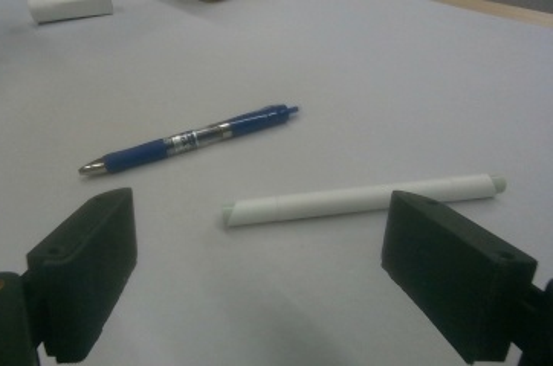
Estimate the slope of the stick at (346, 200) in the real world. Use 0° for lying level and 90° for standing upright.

1°

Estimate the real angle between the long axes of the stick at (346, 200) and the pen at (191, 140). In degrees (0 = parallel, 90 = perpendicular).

15°

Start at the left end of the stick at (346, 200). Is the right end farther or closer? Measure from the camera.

farther

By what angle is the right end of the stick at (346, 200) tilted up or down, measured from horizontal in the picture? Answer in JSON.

{"direction": "up", "degrees": 7}

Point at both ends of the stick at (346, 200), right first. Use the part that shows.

(505, 180) and (222, 216)

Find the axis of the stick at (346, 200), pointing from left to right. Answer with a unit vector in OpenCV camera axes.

[0.97, -0.12, 0.19]

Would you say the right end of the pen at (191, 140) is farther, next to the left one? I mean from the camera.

yes

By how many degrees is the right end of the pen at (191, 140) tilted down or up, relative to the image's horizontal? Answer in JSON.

{"direction": "up", "degrees": 16}

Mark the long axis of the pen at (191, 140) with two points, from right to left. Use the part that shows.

(299, 109) and (79, 173)

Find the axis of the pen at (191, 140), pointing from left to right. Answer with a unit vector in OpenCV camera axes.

[0.89, -0.31, 0.35]

